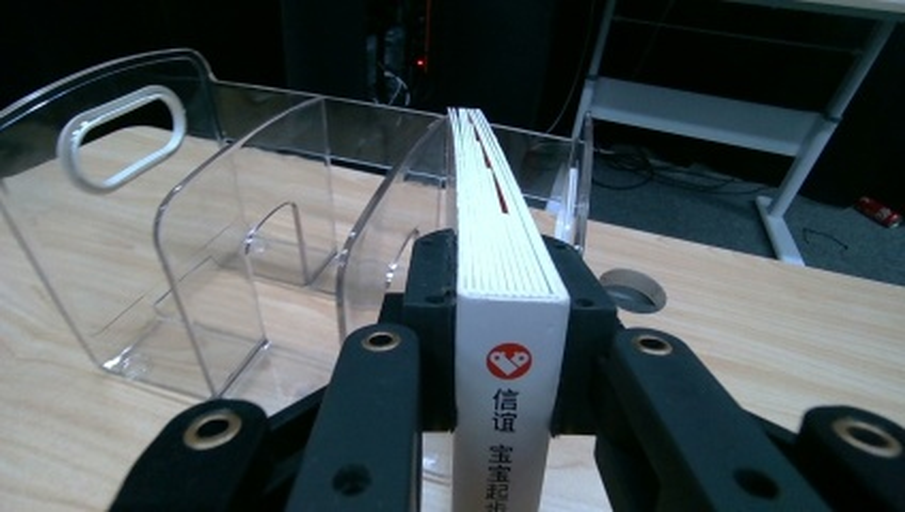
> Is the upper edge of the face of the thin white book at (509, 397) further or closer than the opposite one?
Closer
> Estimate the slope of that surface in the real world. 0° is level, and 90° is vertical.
74 degrees
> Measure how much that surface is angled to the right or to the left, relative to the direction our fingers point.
0 degrees
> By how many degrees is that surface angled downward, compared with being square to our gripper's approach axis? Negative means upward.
4
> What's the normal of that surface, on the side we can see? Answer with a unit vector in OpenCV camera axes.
x=0.01, y=0.37, z=-0.93
